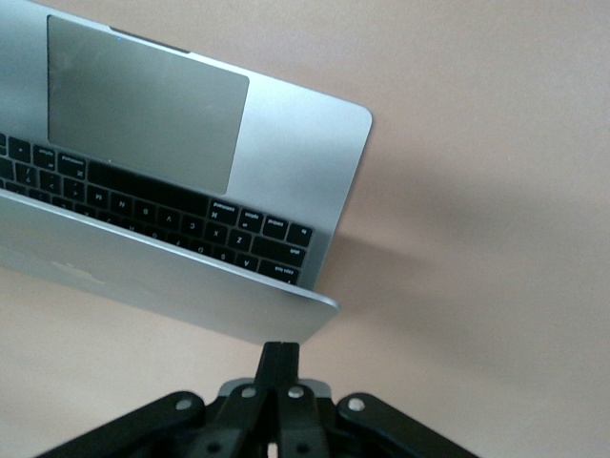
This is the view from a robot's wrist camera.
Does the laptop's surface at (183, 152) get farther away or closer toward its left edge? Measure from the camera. farther away
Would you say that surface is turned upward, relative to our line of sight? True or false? false
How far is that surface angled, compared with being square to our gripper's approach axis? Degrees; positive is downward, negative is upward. 16
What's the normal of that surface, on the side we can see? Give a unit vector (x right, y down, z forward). (-0.10, 0.38, -0.92)
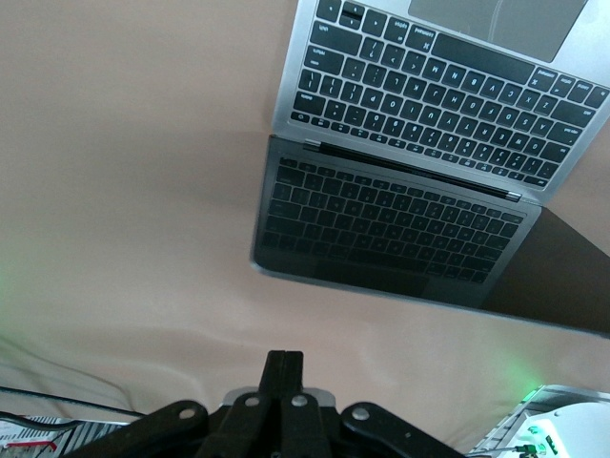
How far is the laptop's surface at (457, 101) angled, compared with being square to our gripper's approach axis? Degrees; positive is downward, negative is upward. 29
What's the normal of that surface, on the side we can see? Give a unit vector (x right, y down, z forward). (0.04, 0.55, -0.84)
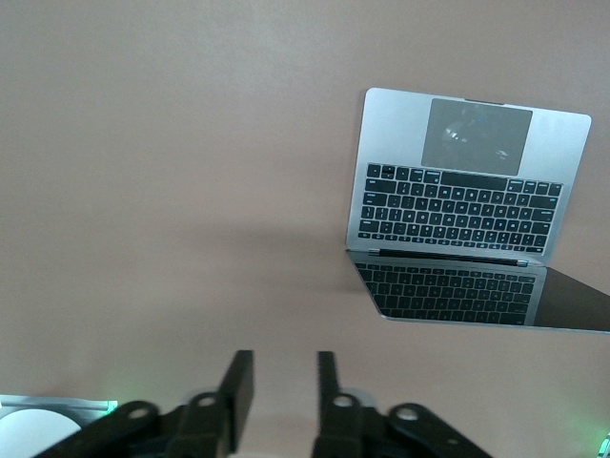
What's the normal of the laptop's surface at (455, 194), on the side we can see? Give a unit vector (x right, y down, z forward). (0.06, 0.26, -0.96)
